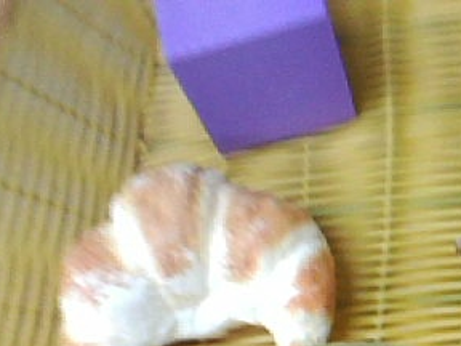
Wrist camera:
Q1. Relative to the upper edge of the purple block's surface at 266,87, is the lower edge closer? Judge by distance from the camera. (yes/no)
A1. no

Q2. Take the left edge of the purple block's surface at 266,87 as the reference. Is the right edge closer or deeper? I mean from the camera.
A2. deeper

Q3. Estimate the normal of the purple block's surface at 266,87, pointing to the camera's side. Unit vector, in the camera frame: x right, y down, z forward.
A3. x=0.17, y=0.76, z=-0.62

